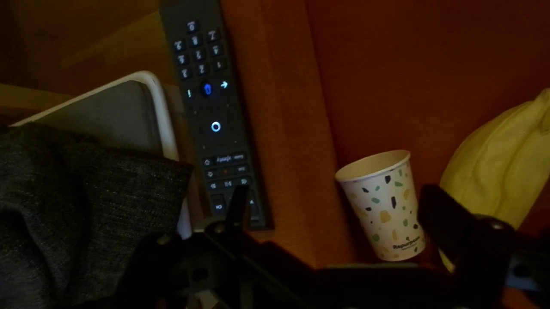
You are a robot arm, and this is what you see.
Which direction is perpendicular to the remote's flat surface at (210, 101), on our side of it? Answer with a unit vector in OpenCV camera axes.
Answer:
x=-0.22, y=0.20, z=-0.95
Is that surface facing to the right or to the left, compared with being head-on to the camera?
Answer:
to the left
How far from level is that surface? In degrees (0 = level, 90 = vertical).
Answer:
11 deg
